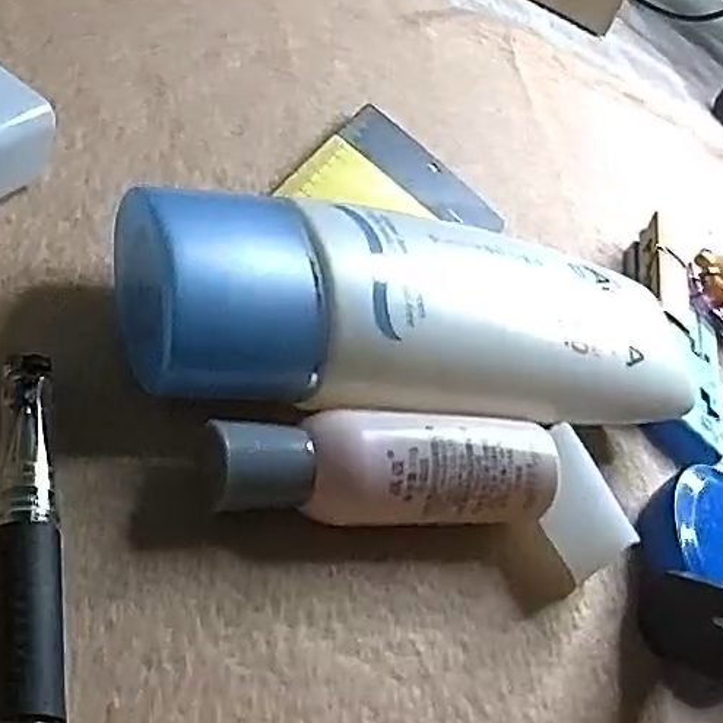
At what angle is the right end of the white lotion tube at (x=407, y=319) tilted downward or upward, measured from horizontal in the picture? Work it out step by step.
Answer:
Ends: right (x=697, y=367); left (x=110, y=294)
Result: 7° down.
